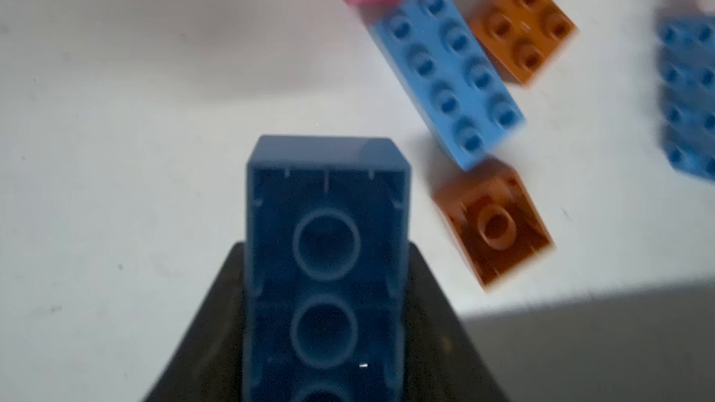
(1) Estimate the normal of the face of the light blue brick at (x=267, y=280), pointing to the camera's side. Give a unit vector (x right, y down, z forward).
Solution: (0.07, 0.24, -0.97)
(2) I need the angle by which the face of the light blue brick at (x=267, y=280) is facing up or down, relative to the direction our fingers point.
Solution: 34° up.
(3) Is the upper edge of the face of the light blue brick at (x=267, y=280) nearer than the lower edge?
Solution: Yes.
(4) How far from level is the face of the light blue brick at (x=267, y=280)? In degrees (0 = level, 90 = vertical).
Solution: 5°.
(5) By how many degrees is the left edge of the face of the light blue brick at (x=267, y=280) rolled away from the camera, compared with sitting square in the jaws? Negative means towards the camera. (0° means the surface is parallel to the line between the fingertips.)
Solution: 1
